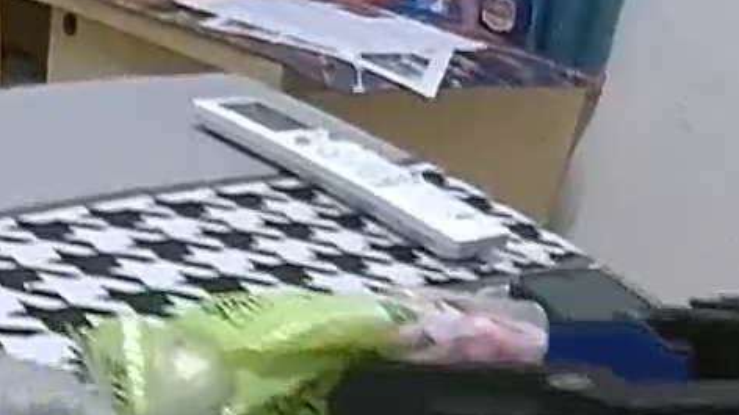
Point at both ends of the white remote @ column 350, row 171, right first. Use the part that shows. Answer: column 497, row 254 and column 197, row 97
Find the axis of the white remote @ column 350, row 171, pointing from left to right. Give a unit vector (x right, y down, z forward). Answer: x=0.74, y=0.40, z=-0.54
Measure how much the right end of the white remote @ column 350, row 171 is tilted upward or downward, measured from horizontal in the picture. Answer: 28° downward.
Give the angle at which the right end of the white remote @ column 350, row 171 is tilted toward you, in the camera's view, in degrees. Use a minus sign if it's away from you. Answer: 36
